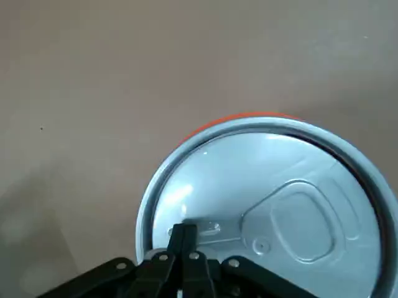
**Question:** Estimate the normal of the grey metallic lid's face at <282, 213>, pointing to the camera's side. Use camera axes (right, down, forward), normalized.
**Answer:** (-0.16, 0.03, -0.99)

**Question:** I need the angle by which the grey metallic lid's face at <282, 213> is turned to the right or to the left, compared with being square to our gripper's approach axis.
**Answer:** 9° to the left.

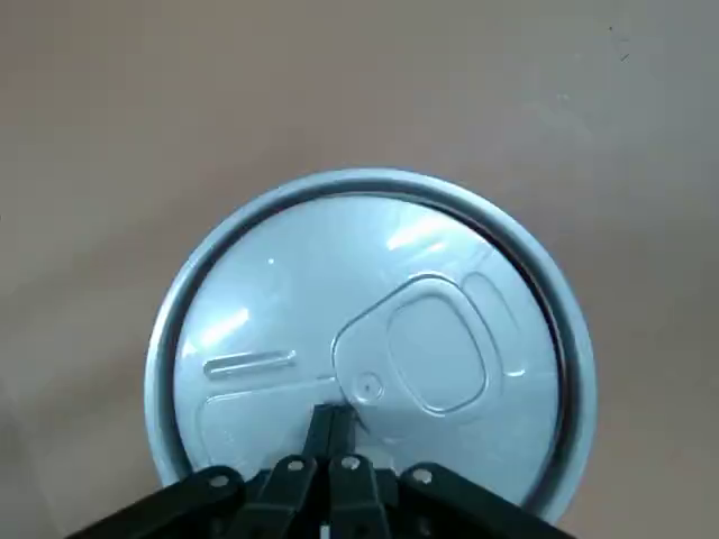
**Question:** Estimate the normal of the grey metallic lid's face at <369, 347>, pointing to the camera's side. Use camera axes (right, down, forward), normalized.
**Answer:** (-0.09, -0.08, -0.99)

